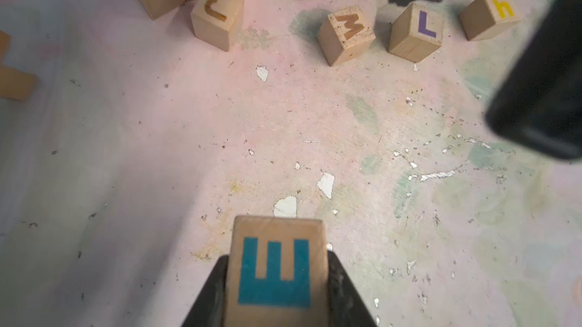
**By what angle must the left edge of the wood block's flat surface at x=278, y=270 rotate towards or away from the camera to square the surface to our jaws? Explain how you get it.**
Normal (right, down, forward): [0.07, -0.39, -0.92]
Line between the fingertips: [1.00, -0.01, 0.05]
Result: turn it 2 degrees away from the camera

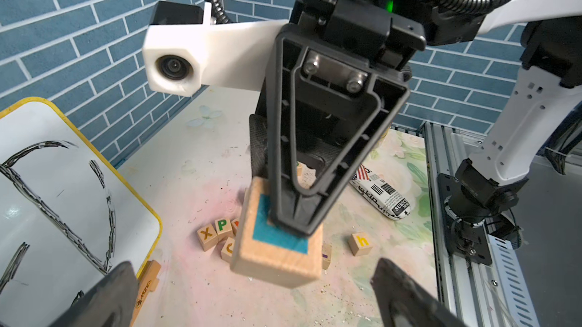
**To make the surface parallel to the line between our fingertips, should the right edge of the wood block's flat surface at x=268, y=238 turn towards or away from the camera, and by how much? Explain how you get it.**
Normal (right, down, forward): [0.26, -0.36, -0.89]
Line between the fingertips: [0.99, -0.02, 0.15]
Result: turn it 8 degrees towards the camera

